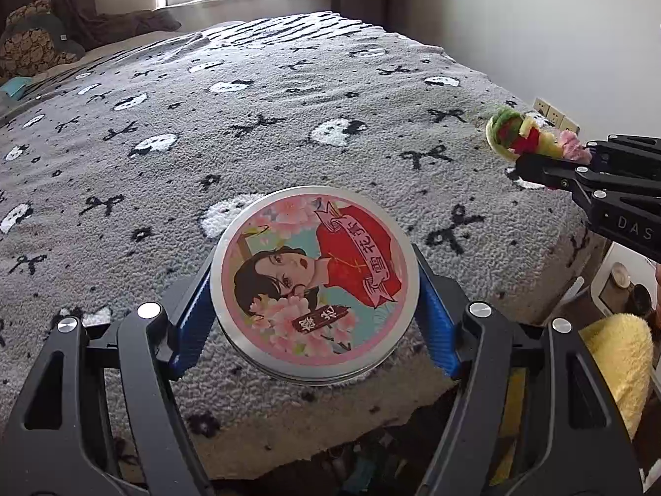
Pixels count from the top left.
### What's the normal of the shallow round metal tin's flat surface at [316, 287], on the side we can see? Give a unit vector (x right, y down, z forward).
(0.08, -0.44, -0.89)

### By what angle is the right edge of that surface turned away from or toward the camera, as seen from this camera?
away from the camera by 3 degrees

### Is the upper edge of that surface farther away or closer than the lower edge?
farther away

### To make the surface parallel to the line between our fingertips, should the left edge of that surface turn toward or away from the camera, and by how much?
turn it away from the camera by 2 degrees

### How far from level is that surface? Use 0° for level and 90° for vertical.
11 degrees

